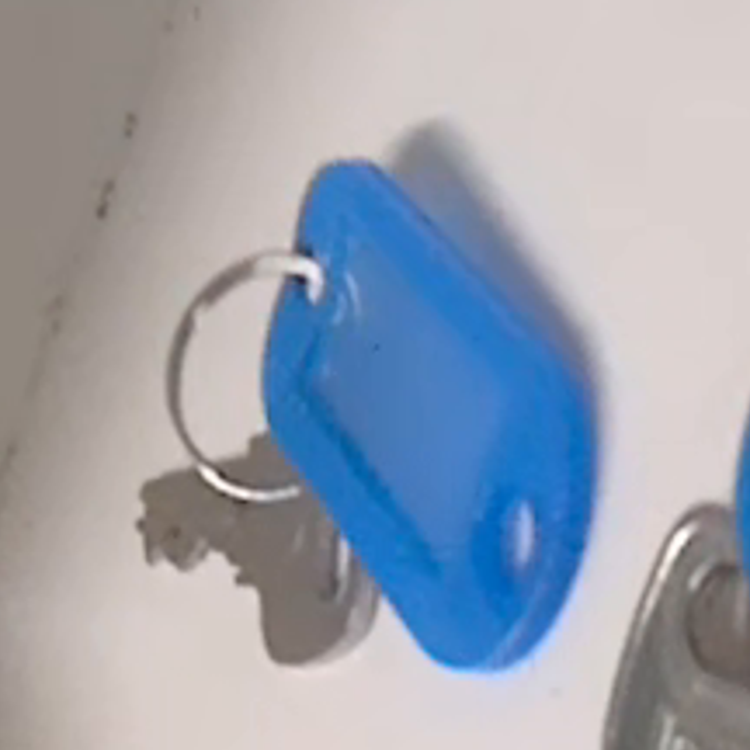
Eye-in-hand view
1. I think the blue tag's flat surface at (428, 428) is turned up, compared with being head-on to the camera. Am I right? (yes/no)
Yes.
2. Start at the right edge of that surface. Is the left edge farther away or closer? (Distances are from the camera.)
Farther away.
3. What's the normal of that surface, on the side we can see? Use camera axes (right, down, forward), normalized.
[-0.85, -0.15, -0.51]
